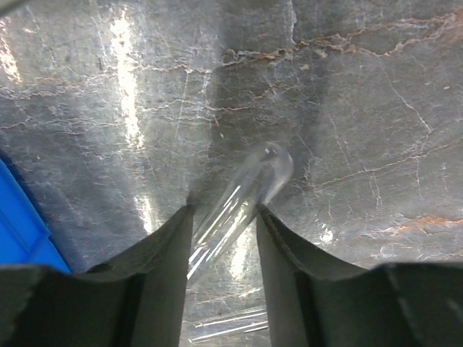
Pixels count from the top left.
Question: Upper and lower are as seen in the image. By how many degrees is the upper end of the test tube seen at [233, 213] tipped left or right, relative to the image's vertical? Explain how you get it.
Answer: Ends: upper [281, 147]; lower [183, 283]
Result: right by 36 degrees

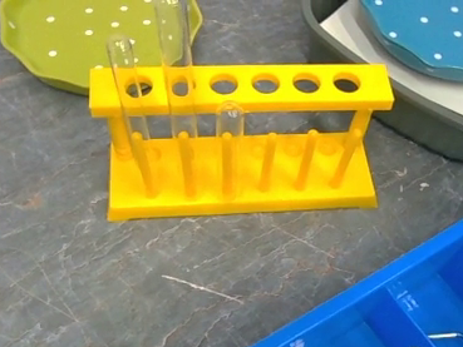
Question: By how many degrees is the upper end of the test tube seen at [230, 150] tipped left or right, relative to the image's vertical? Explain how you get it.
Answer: Ends: upper [231, 102]; lower [229, 197]
Result: right by 1 degree

